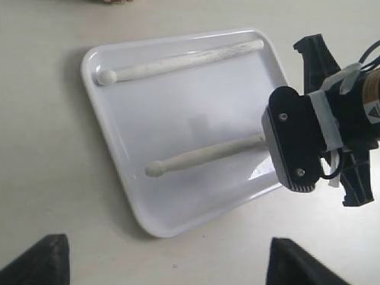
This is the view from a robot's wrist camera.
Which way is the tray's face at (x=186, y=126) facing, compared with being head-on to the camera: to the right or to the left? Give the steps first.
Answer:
Normal (right, down, forward): (0.51, -0.30, -0.81)
Result: right
